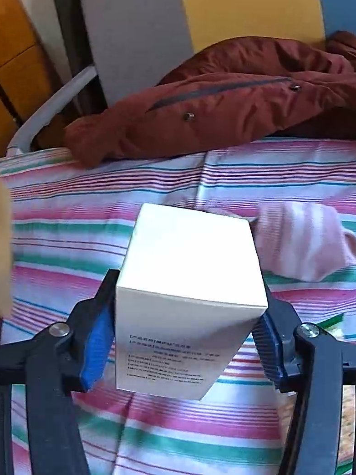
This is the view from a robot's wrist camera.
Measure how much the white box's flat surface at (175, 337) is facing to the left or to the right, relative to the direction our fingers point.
3 deg left

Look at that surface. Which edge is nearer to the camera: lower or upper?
Upper

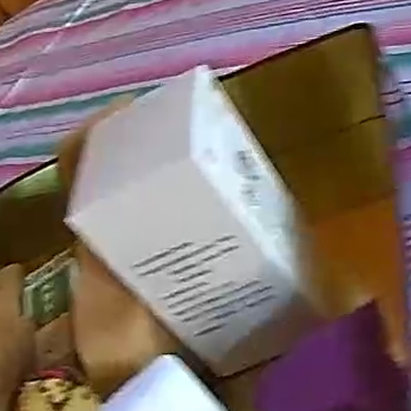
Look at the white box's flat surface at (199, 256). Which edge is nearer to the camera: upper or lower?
Upper

